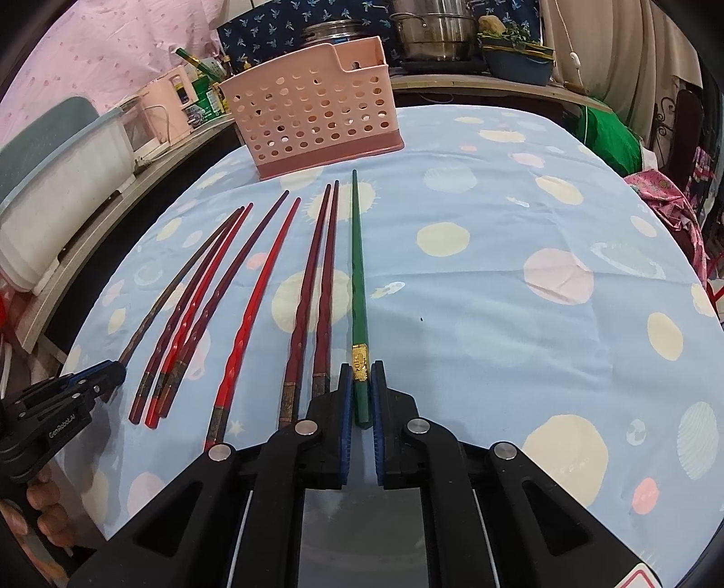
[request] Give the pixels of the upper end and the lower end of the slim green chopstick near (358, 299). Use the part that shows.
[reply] (354, 169) and (363, 428)
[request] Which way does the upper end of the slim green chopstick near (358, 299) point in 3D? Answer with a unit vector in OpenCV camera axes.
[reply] [-0.03, -0.75, 0.66]
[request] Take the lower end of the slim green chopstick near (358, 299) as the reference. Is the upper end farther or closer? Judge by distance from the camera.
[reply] farther
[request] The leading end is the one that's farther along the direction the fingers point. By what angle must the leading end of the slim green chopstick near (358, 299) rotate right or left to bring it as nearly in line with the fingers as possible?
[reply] turn it 3 degrees right
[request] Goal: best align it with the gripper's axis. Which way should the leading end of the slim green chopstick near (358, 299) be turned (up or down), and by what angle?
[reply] turn it 36 degrees down
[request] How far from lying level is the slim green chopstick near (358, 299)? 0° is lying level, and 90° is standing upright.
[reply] 1 degree
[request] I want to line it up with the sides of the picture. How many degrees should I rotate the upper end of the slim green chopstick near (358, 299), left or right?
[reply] turn it 2 degrees right
